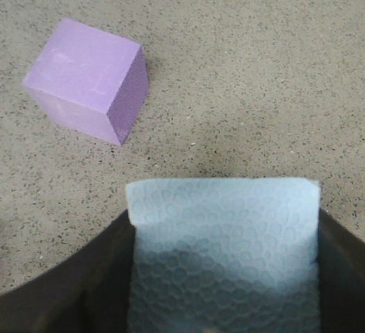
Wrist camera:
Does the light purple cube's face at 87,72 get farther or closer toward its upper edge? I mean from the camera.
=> farther
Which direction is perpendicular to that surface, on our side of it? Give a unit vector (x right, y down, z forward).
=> [0.02, -0.29, -0.96]
